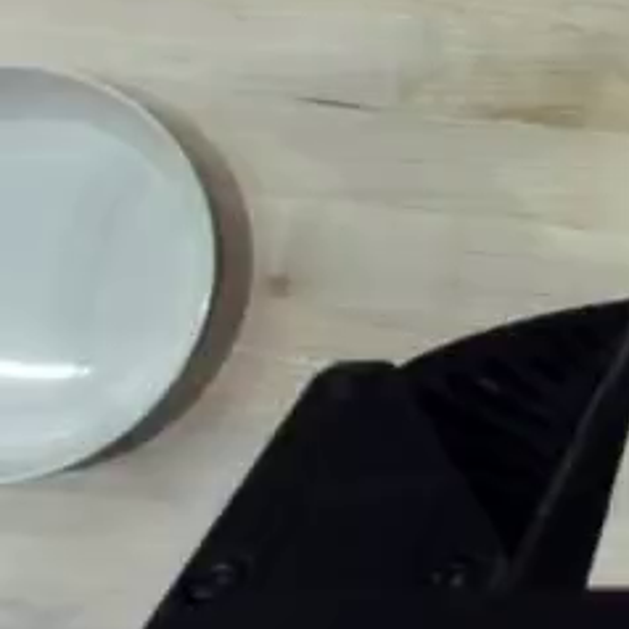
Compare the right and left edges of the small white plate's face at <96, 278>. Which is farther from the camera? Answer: left
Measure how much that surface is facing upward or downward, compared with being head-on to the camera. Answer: 4° up
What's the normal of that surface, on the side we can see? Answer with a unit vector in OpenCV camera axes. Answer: (-0.43, -0.02, -0.90)
